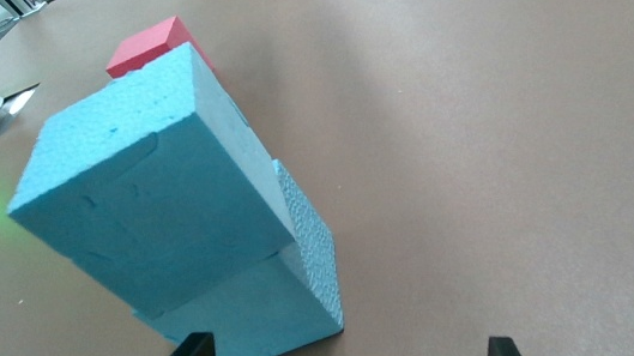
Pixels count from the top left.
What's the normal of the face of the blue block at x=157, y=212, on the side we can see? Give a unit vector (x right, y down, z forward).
x=0.20, y=0.60, z=-0.78
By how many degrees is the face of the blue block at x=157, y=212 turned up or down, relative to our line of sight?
40° down
